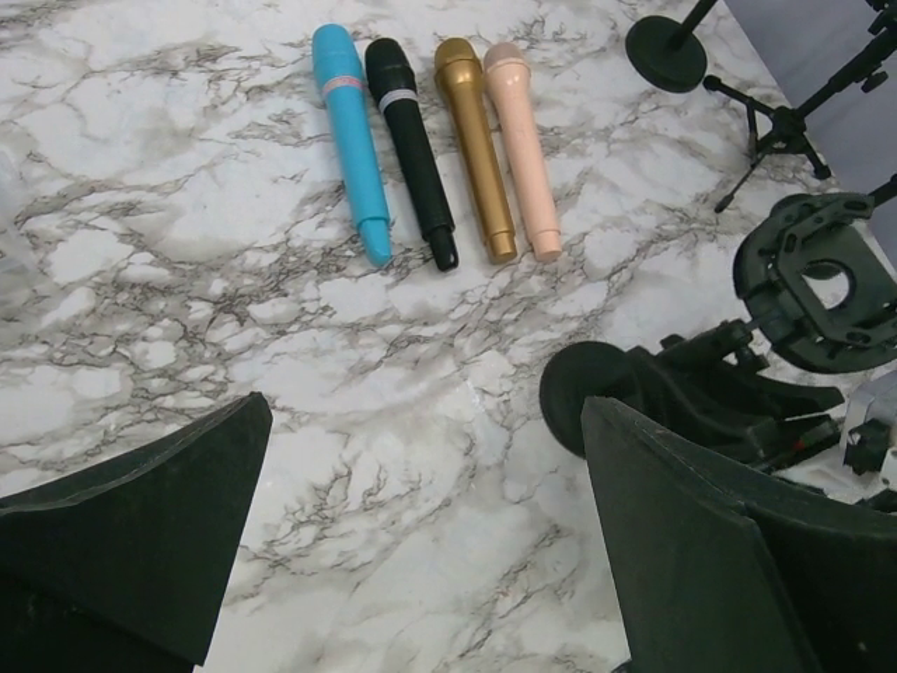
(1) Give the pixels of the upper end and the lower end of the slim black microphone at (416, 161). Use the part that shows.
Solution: (377, 39) and (450, 269)
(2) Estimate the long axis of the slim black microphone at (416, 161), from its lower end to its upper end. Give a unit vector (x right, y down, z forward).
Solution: (-0.29, -0.94, 0.19)
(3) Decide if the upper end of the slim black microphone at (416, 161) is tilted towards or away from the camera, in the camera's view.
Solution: away
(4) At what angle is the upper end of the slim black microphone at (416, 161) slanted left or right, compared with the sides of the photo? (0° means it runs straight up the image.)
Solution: left by 17 degrees
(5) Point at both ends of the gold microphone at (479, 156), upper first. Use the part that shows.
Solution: (450, 38) and (506, 262)
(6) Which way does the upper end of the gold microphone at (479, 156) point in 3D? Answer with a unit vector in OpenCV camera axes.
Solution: (-0.20, -0.95, 0.23)
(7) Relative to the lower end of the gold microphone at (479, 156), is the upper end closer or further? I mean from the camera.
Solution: further
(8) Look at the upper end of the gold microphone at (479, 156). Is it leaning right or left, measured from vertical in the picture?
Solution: left
